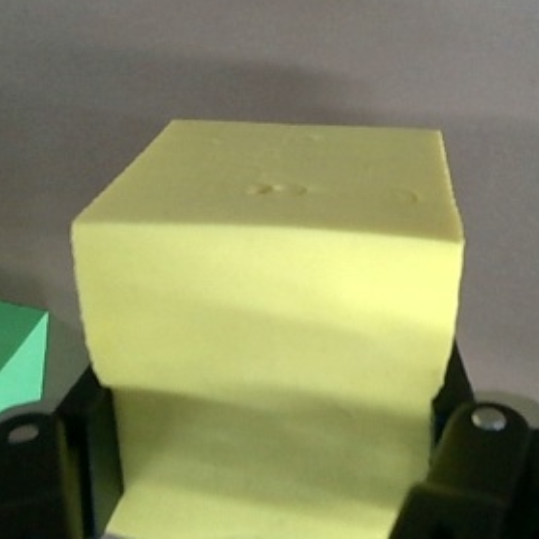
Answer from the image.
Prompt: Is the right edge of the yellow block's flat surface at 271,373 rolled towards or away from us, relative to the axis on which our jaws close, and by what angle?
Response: towards by 3 degrees

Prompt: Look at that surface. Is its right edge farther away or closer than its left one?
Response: closer

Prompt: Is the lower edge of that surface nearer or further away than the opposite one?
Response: further away

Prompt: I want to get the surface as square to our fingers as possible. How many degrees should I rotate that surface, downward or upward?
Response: turn it up by 9 degrees

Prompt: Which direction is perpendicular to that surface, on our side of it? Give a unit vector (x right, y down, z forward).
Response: (-0.12, 0.49, -0.86)

